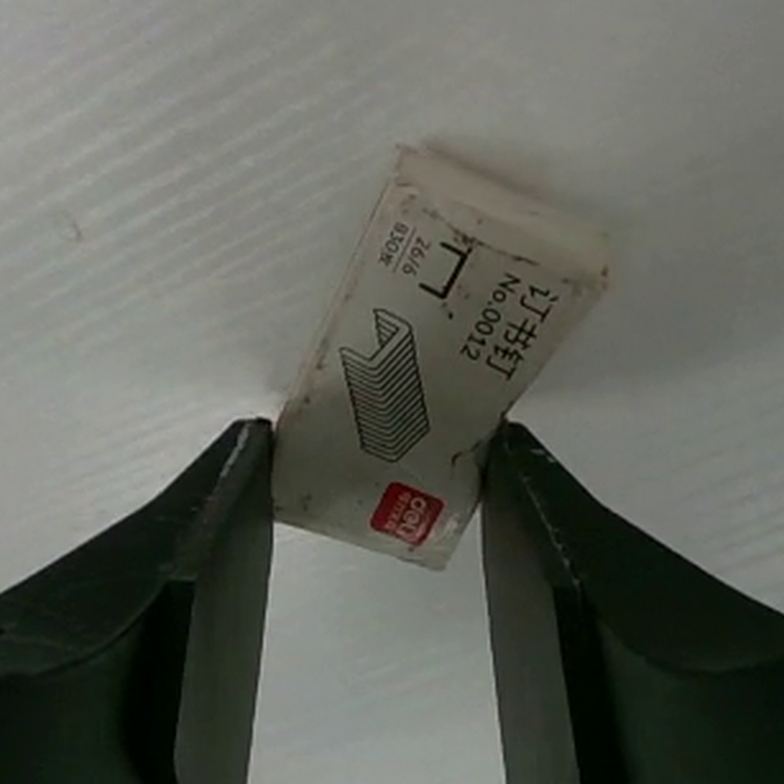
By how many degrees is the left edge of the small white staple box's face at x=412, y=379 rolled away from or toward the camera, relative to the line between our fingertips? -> away by 2 degrees
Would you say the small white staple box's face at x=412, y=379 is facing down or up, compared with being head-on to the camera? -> down
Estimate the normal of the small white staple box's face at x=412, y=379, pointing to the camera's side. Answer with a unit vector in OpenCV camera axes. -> [-0.04, 0.44, -0.90]
